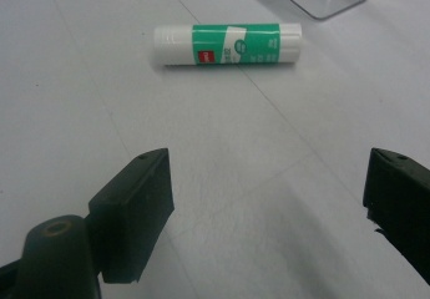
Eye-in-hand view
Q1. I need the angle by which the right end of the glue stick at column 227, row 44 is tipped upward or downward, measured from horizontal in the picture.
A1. upward by 1 degree

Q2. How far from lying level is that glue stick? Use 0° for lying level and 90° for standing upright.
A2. 0 degrees

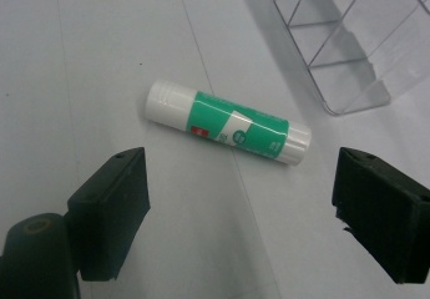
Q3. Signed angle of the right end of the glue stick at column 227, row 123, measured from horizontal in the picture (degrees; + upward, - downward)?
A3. -18

